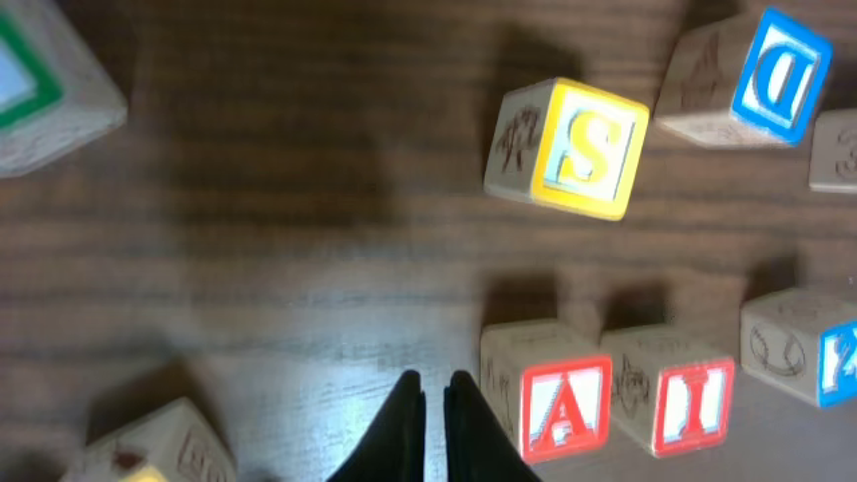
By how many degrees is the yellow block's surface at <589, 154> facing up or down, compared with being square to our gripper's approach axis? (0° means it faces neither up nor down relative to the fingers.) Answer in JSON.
{"direction": "up", "degrees": 16}
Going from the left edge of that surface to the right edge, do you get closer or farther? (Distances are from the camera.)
farther
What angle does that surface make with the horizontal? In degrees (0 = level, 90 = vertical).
0°
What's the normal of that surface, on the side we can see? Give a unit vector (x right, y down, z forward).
(0.27, 0.17, -0.95)
